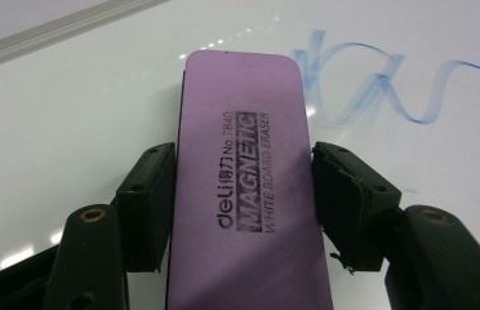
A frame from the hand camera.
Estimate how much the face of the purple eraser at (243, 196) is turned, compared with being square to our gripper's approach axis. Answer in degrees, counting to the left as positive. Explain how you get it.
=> Normal (right, down, forward): x=0.13, y=-0.41, z=-0.90
Fingers: x=-0.07, y=-0.30, z=0.95
Result: -4
